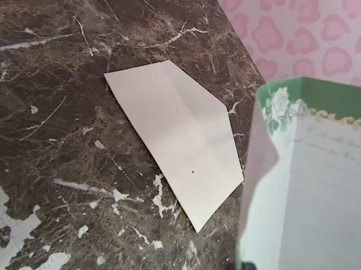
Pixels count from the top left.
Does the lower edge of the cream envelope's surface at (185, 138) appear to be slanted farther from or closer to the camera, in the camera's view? Closer to the camera.
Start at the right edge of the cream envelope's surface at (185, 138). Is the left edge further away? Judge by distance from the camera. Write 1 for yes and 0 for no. 0
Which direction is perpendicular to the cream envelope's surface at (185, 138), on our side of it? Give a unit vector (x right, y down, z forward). (0.61, -0.41, -0.68)
